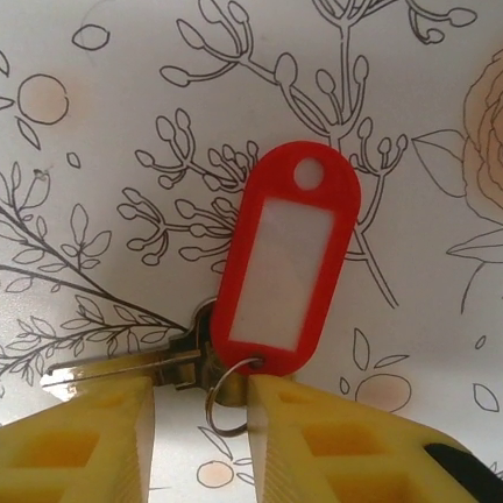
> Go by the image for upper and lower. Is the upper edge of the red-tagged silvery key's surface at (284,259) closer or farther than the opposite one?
Closer.
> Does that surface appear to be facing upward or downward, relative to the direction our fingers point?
Up.
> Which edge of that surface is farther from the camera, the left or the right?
The right edge.
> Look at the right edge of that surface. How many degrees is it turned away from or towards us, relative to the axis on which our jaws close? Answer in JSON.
{"direction": "away", "degrees": 3}
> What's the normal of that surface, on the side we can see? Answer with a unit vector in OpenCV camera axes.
x=0.17, y=0.30, z=-0.94
